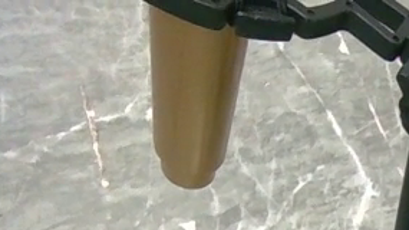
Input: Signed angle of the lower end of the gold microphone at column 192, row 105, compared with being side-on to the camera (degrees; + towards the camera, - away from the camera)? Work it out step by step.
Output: Ends: lower column 183, row 187; upper column 202, row 18
Axis, upper to lower (right, down, forward): [-0.12, 0.57, 0.81]
Result: -55
